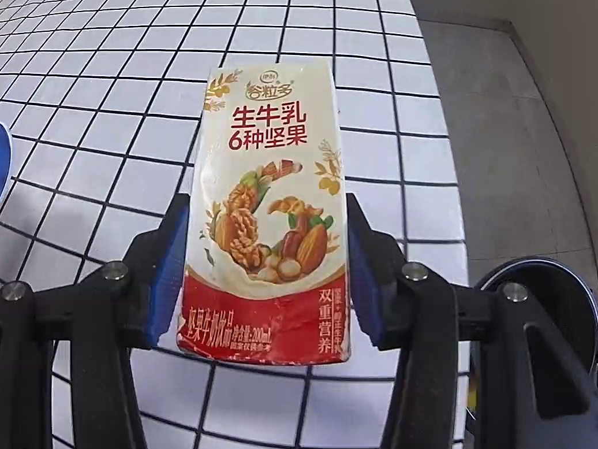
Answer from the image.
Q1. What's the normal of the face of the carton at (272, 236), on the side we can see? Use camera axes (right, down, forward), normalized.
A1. x=-0.06, y=-0.26, z=-0.96

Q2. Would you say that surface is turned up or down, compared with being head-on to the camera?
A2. Up

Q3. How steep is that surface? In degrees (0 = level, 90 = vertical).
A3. 9°

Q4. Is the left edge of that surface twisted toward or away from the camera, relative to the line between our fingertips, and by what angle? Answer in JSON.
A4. {"direction": "away", "degrees": 9}

